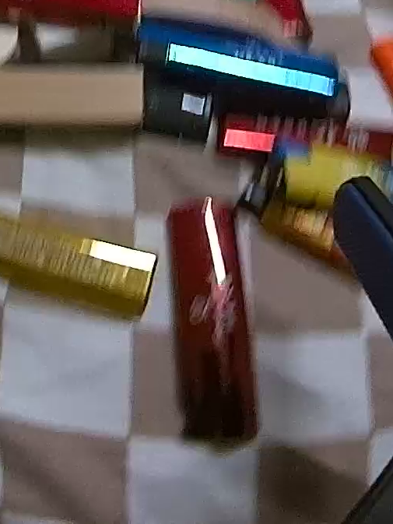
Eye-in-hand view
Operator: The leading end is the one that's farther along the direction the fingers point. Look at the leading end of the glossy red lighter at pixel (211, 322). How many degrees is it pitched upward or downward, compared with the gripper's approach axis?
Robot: upward by 42 deg
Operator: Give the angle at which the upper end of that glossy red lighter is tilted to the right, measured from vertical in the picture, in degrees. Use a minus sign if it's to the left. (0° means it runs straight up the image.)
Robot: -5
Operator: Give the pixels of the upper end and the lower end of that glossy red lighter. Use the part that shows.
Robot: (199, 199) and (221, 443)
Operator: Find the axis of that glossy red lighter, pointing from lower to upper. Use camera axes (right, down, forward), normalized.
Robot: [-0.10, -0.99, 0.11]
